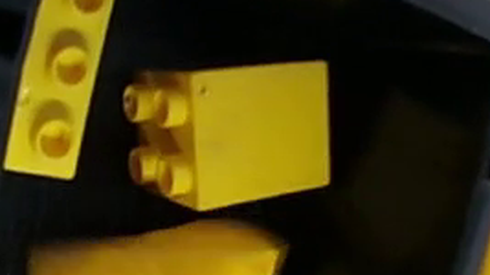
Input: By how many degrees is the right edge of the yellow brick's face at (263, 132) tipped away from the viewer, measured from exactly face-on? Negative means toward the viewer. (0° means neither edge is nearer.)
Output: 31
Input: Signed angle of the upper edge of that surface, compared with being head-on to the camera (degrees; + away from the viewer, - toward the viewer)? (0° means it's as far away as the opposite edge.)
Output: -6
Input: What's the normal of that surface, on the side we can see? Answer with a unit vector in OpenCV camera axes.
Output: x=0.49, y=0.09, z=-0.87
